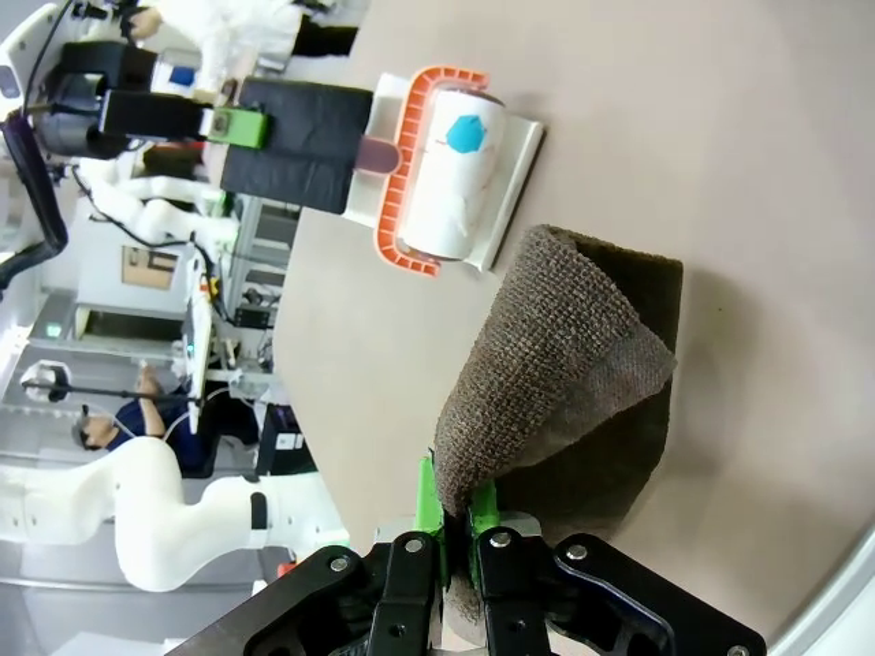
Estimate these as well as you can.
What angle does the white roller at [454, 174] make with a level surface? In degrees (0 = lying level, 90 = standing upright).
6°.
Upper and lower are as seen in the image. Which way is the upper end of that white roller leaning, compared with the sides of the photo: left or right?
Right.
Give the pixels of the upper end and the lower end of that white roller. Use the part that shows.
[474, 94] and [434, 255]
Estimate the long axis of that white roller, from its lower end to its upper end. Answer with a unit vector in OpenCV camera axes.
[0.23, -0.90, -0.37]
